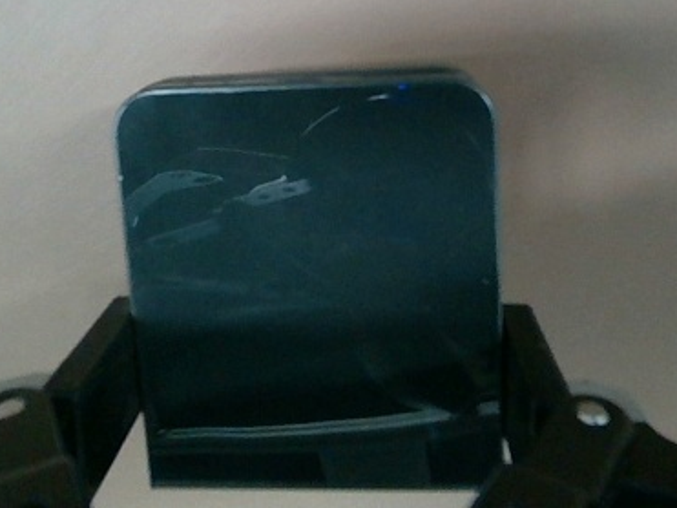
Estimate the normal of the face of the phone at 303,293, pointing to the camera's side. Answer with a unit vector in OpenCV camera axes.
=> (-0.07, 0.30, -0.95)
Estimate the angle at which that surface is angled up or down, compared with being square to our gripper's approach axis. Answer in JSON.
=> {"direction": "up", "degrees": 4}
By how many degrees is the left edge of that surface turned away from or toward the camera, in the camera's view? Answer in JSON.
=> {"direction": "away", "degrees": 7}
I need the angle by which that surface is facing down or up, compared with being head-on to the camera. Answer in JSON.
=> {"direction": "down", "degrees": 20}
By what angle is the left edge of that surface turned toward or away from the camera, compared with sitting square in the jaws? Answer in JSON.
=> {"direction": "away", "degrees": 2}
